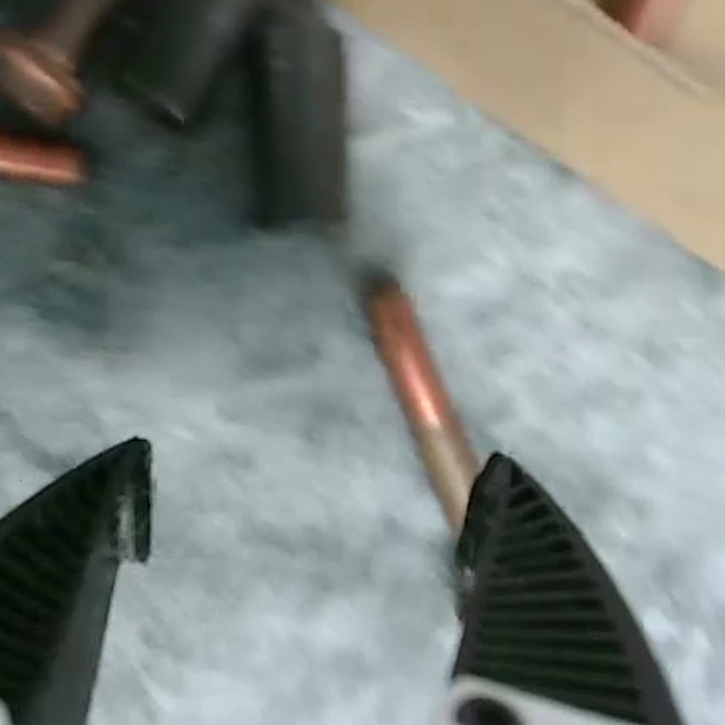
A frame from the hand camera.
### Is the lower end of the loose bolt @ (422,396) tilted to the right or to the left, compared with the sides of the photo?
To the right

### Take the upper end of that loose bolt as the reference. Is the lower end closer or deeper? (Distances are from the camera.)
Deeper

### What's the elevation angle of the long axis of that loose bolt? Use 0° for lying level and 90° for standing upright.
2°

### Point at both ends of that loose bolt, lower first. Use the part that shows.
(475,529) and (373,272)

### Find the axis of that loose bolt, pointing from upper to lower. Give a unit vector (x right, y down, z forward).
[0.35, 0.91, 0.20]

